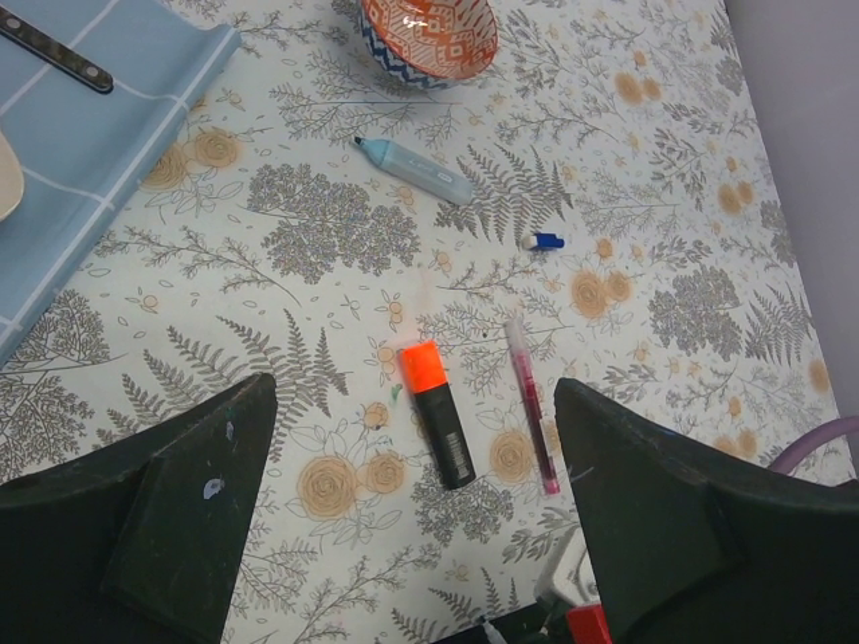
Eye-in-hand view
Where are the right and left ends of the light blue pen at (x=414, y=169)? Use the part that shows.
(x=472, y=197) and (x=354, y=140)
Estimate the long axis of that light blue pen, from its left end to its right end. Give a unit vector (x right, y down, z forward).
(0.87, 0.33, 0.36)
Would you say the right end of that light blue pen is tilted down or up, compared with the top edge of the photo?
down
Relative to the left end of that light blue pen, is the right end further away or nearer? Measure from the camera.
further away
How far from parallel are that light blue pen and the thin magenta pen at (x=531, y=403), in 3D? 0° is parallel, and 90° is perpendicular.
63°
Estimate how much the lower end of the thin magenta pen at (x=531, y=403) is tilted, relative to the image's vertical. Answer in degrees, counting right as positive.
13
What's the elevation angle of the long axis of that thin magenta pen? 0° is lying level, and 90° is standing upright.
2°
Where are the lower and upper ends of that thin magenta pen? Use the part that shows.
(x=551, y=494) and (x=512, y=317)
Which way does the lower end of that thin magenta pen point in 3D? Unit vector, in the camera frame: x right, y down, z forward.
(0.20, 0.97, -0.11)
